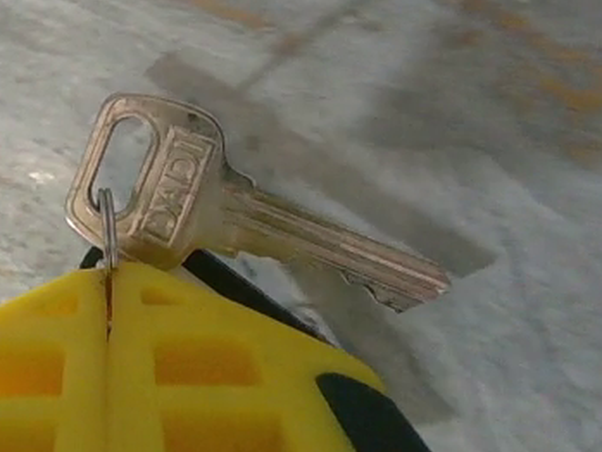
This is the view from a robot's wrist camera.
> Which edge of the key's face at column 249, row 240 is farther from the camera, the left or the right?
left
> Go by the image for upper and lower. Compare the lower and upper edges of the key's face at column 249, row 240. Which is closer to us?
upper
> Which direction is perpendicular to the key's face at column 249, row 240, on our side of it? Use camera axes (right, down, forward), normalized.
[-0.08, 0.34, -0.94]
